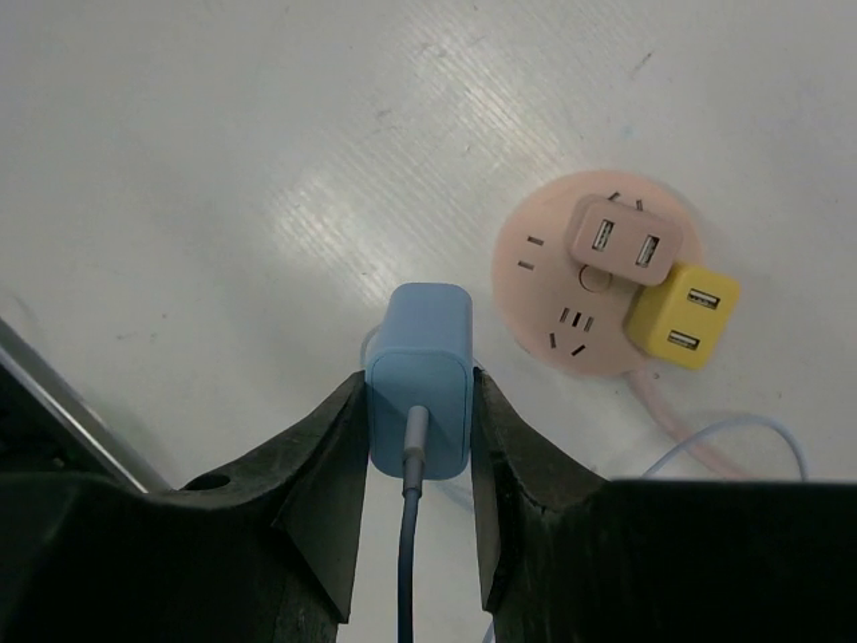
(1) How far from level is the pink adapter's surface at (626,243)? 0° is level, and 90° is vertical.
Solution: 3 deg.
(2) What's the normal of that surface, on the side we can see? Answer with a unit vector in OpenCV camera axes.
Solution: (-0.21, 0.23, -0.95)
